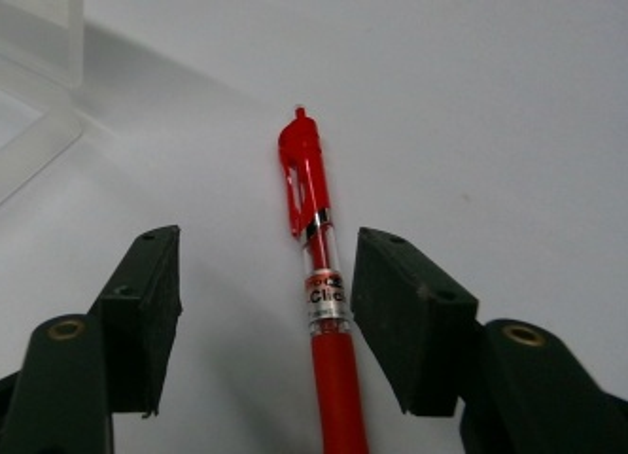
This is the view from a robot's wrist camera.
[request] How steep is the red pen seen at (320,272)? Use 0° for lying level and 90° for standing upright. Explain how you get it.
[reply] Ends: upper (294,109); lower (349,453)
Axis, lower to upper (right, down, forward): (-0.14, -0.87, 0.48)
Up: (0.17, -0.53, -0.83)
Result: 2 degrees.
